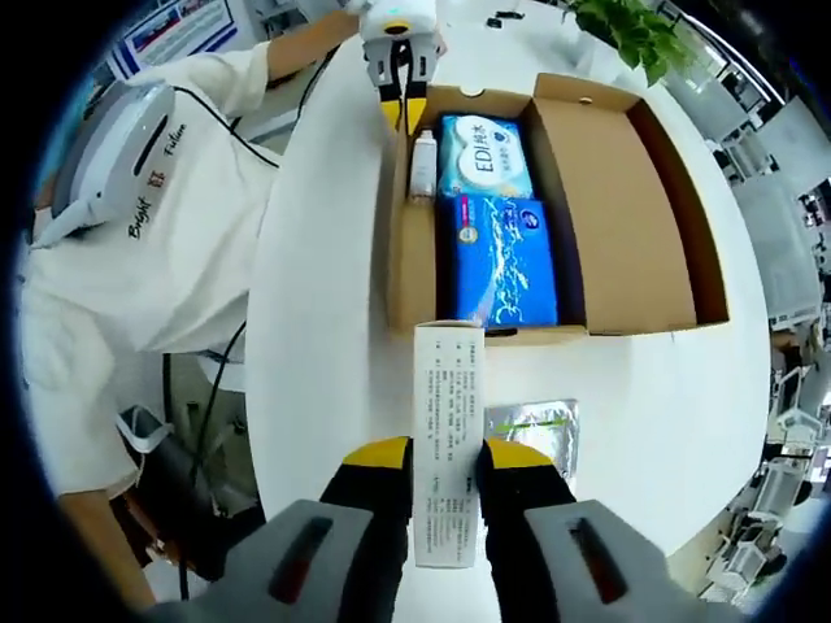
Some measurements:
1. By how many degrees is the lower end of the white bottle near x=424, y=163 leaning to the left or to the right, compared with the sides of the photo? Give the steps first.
Ends: lower x=422, y=197; upper x=426, y=130
Result: 3 degrees left
